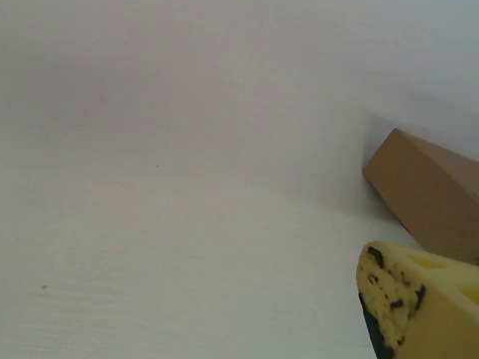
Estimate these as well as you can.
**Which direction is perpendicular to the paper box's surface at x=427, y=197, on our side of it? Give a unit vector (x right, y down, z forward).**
(-0.89, -0.12, -0.43)

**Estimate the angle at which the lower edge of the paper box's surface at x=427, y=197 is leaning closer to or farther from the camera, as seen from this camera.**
closer by 6°

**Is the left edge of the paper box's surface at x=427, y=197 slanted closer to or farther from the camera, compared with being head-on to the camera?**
farther

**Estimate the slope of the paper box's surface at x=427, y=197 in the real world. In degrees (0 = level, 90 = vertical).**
88°

